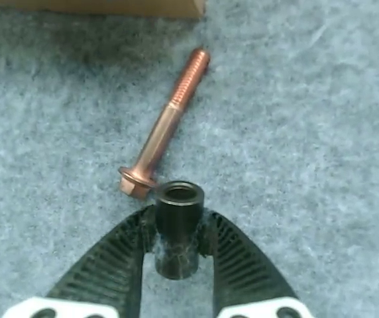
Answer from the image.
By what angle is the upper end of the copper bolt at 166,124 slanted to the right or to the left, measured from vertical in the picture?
Right by 28°.

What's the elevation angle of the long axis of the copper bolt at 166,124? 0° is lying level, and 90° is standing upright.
5°.

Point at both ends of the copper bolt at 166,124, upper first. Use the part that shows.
204,50 and 129,195

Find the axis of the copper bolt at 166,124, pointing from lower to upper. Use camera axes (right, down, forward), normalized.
(0.46, -0.88, -0.03)

